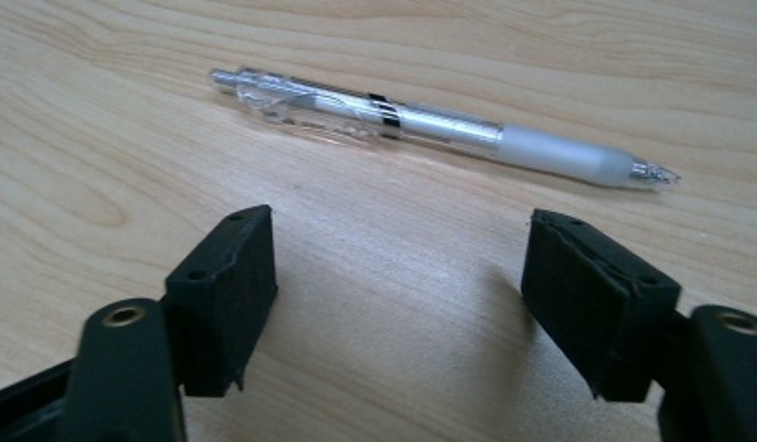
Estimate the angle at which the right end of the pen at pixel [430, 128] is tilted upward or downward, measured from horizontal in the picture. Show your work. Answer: Ends: right [679, 180]; left [209, 84]
Result: down by 12°
